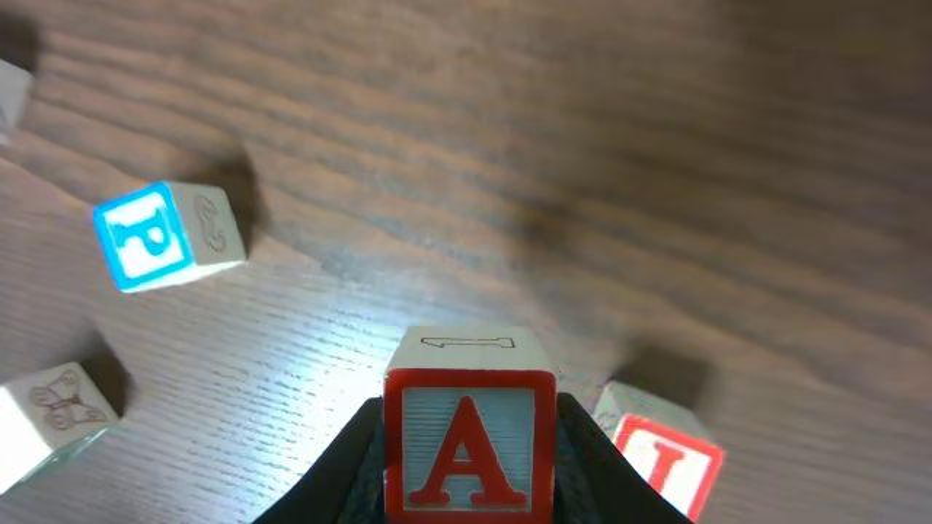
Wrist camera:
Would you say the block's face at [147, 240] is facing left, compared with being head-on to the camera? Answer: Yes.
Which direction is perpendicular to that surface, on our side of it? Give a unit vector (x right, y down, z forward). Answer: [-0.13, 0.06, -0.99]
